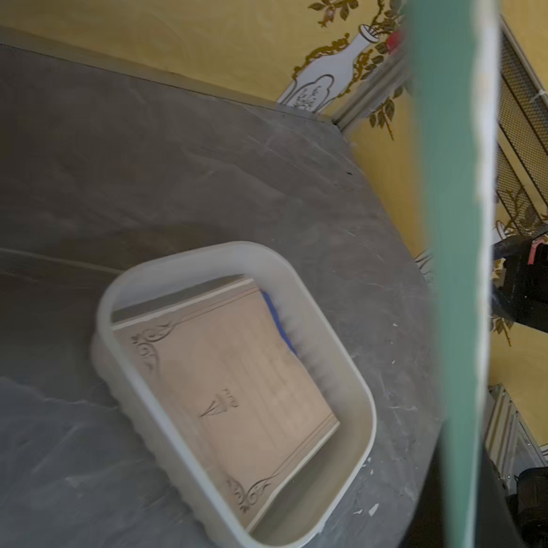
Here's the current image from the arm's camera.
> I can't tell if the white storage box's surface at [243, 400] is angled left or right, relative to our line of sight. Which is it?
Right.
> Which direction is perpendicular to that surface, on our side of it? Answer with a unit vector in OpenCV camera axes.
(0.46, -0.39, -0.80)
